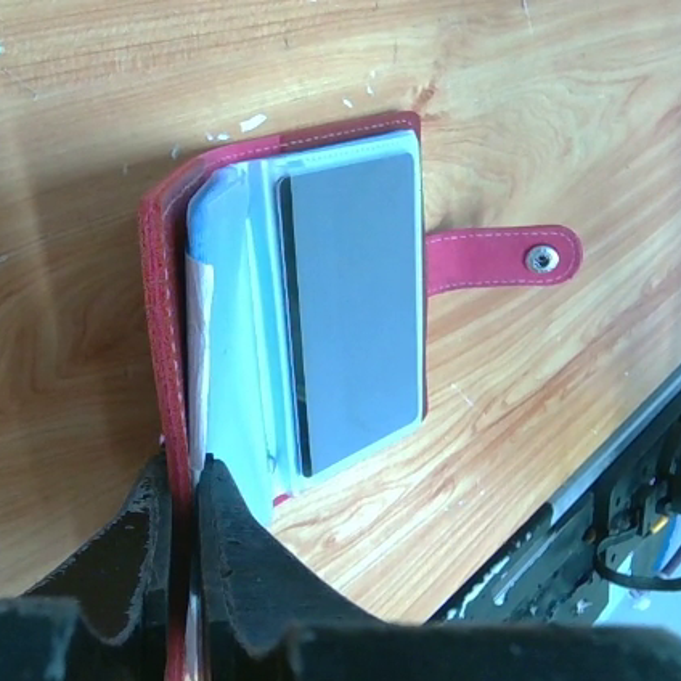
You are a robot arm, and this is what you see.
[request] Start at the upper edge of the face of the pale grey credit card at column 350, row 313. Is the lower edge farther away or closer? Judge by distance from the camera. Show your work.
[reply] Normal (right, down, forward): x=0.72, y=0.21, z=-0.67
Result: Farther away
